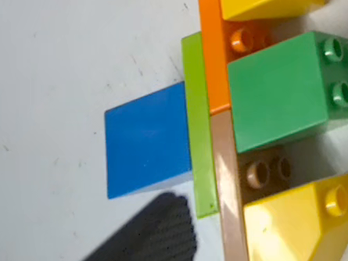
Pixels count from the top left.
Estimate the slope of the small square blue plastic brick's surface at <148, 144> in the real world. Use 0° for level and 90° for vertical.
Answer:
2°
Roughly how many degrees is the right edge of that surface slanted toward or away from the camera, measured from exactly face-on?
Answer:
44° toward the camera
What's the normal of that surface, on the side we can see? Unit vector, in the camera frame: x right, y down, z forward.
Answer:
(-0.67, 0.01, -0.74)
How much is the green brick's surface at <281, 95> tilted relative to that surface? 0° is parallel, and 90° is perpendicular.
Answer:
1°
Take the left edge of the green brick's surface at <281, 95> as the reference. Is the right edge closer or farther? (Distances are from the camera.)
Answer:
Closer
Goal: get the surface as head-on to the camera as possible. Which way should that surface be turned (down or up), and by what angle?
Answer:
Turn it 2° down
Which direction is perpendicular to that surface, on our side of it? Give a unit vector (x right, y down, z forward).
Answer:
(-0.67, -0.01, -0.74)
